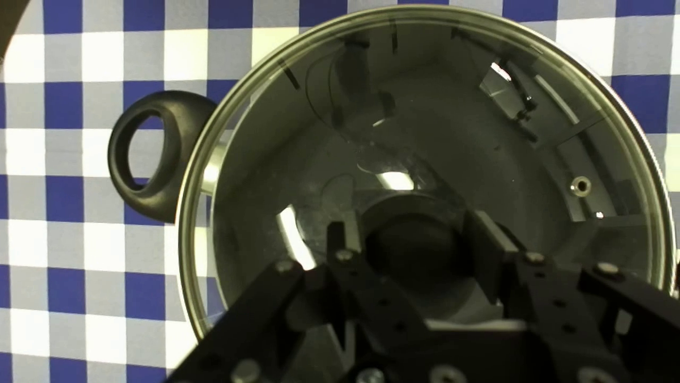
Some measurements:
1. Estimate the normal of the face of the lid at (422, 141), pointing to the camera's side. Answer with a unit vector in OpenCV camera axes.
(-0.14, 0.02, -0.99)
